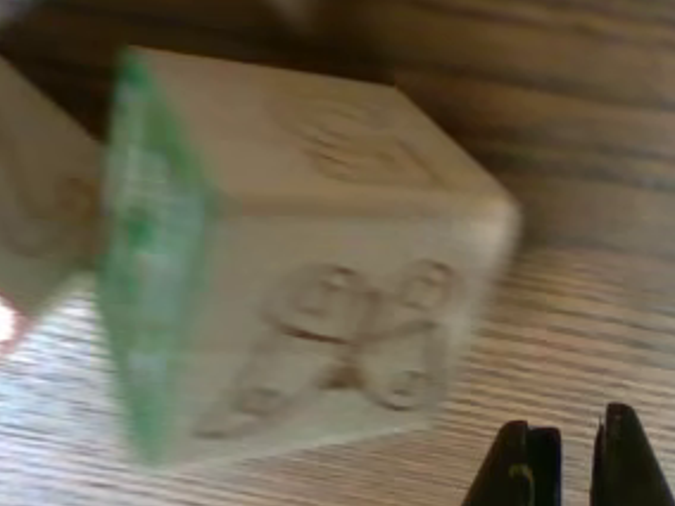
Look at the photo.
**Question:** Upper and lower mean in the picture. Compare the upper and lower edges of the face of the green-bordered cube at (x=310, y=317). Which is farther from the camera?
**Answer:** the lower edge

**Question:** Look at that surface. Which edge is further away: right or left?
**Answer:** the right edge

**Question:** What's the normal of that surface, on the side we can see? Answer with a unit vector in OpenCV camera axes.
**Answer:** x=0.32, y=0.48, z=-0.82

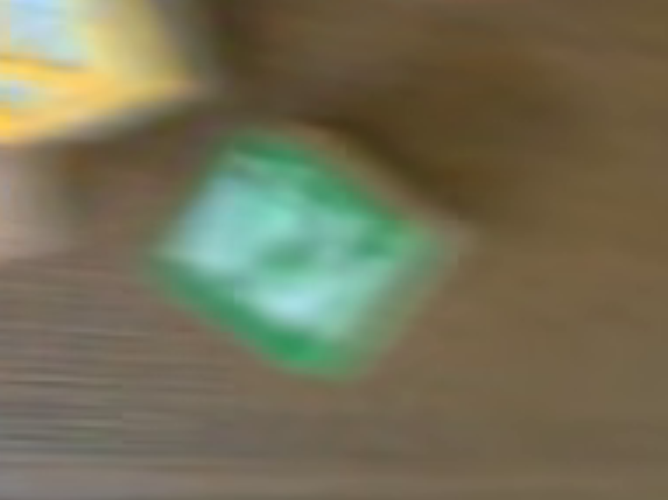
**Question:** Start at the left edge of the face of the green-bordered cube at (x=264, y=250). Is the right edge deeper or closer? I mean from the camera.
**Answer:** closer

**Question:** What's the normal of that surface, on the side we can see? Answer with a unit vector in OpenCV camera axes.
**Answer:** x=-0.27, y=0.17, z=-0.95

